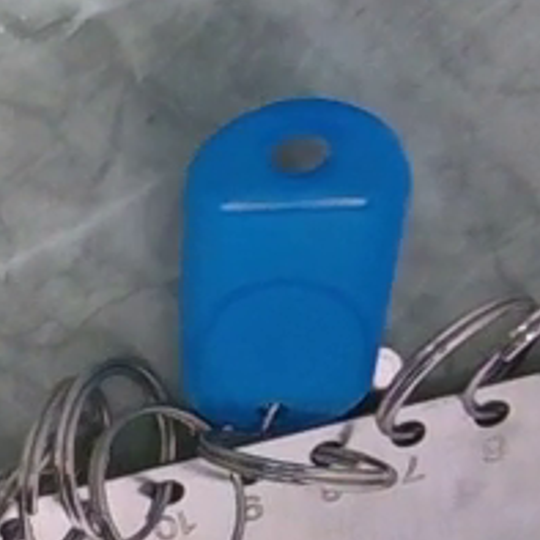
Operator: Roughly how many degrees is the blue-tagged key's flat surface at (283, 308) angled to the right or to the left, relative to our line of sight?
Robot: To the right by 7 deg
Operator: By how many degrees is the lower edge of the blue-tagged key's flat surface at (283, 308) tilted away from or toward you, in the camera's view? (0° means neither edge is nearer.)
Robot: Away from me by 40 deg
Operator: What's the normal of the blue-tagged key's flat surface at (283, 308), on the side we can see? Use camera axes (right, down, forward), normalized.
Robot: [0.09, 0.62, -0.78]
